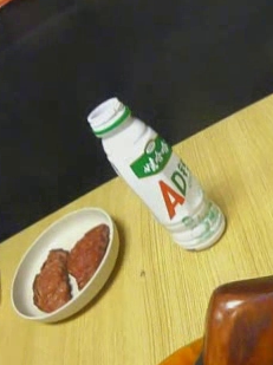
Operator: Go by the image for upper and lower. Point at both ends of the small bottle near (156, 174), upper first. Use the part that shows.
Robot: (100, 104) and (213, 243)
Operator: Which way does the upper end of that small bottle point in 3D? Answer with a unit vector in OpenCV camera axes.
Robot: (-0.56, -0.73, -0.40)
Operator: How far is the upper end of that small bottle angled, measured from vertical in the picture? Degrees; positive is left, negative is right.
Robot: 39
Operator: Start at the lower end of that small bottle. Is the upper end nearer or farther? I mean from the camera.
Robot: Nearer
